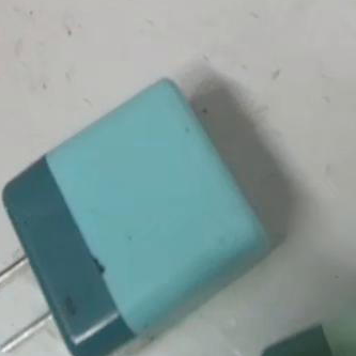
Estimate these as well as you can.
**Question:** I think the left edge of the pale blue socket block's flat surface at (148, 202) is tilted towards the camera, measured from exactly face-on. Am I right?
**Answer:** No

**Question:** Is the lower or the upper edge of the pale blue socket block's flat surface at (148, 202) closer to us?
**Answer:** Lower

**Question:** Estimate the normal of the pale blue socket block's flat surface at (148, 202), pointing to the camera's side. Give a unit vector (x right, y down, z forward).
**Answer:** (-0.18, -0.20, -0.96)

